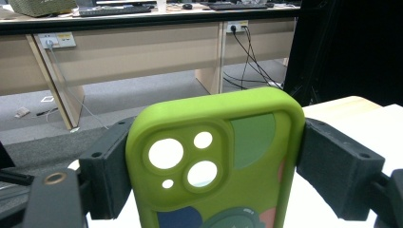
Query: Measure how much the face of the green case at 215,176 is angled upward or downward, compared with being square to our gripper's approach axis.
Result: 2 degrees downward
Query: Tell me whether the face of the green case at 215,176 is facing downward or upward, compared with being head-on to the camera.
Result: Downward
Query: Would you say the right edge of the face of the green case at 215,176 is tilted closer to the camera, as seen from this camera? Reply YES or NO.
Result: NO
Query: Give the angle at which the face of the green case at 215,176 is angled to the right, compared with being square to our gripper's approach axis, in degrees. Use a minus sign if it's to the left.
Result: 12
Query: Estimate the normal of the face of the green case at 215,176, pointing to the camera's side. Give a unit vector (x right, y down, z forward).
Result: [0.20, 0.34, -0.92]
